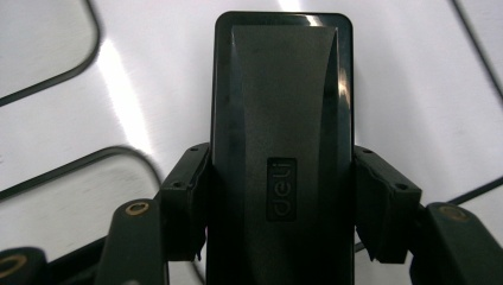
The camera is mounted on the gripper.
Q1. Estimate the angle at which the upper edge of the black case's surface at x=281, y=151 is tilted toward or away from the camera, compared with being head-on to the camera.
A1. 5° away from the camera

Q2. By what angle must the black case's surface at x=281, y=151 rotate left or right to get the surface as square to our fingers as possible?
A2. Turn it 2° right

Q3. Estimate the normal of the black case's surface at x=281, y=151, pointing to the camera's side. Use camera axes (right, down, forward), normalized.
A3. (-0.02, -0.12, -0.99)

